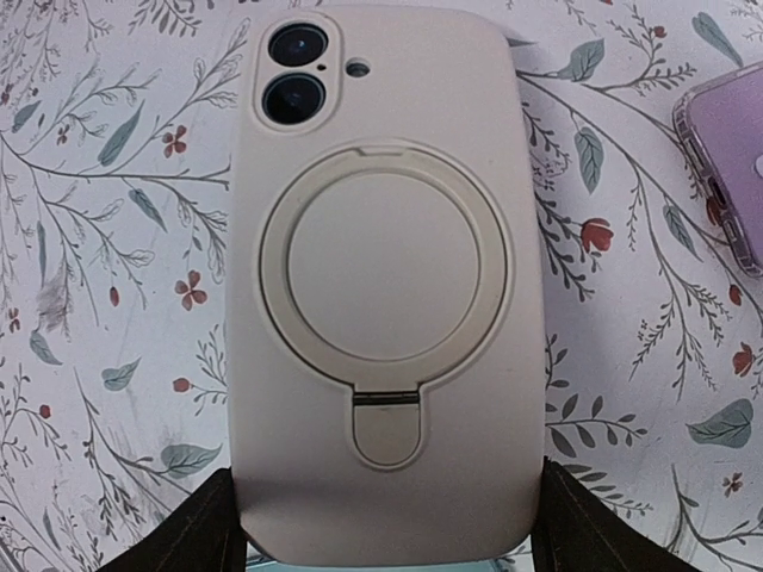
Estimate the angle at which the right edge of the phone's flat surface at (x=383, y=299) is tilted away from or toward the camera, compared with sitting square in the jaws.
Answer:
away from the camera by 1 degree
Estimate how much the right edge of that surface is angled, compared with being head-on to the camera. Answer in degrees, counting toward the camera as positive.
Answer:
-1
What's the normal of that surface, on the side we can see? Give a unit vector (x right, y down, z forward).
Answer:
[0.01, -0.12, -0.99]
